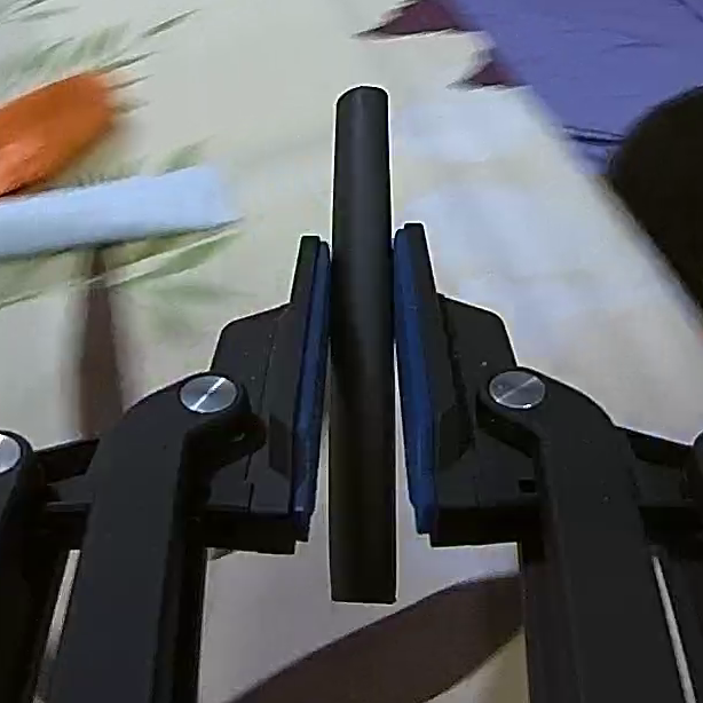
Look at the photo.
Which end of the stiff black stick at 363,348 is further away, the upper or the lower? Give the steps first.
Ends: lower 360,604; upper 366,87
Axis, upper to lower (right, down, forward): x=-0.02, y=0.96, z=-0.28
Result: upper

